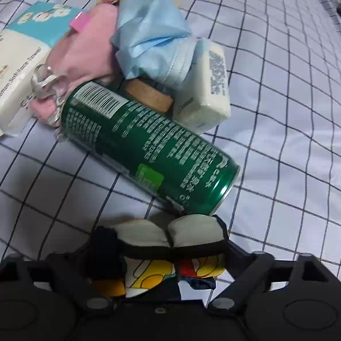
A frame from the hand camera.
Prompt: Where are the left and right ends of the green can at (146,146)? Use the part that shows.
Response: (65,99) and (225,197)

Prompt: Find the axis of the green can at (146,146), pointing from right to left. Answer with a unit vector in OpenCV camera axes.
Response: [-0.84, -0.53, 0.12]

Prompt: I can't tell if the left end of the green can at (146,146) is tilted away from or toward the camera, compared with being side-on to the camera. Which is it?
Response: away

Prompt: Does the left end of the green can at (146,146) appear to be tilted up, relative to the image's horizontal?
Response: yes

